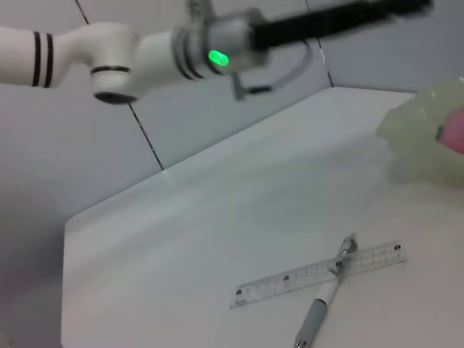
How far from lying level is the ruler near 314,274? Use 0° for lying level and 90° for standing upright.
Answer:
0 degrees
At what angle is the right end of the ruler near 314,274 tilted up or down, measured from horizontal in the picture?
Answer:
16 degrees up
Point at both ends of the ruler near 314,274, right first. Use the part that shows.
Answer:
405,249 and 228,298
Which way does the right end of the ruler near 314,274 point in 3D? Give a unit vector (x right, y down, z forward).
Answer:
(0.93, -0.32, -0.21)
